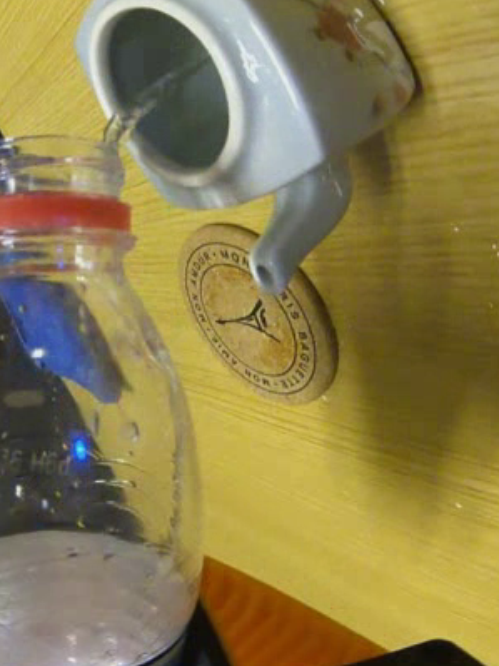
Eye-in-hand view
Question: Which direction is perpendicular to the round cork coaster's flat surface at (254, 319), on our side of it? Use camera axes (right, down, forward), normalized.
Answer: [-0.70, 0.47, -0.54]

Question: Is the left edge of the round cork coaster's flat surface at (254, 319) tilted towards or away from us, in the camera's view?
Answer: away

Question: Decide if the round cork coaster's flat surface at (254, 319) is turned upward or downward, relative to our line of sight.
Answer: down

